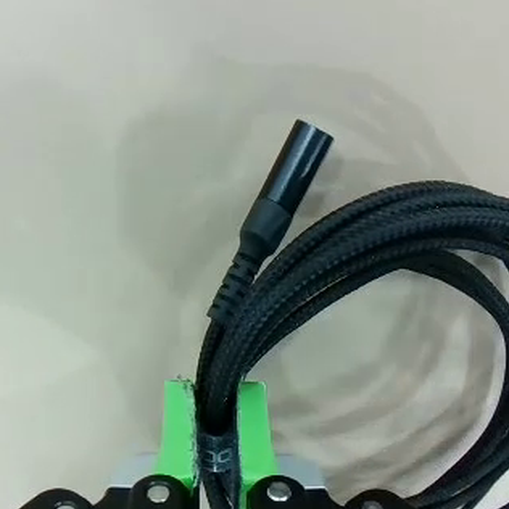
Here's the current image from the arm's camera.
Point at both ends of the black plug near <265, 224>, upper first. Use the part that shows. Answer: <315, 127> and <215, 321>
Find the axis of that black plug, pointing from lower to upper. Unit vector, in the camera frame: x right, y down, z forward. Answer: x=0.46, y=-0.88, z=-0.11
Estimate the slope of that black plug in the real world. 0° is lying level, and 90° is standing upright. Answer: 3 degrees
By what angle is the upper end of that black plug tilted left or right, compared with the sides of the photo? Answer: right by 27 degrees
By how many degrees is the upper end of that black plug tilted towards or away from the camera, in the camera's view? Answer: towards by 3 degrees
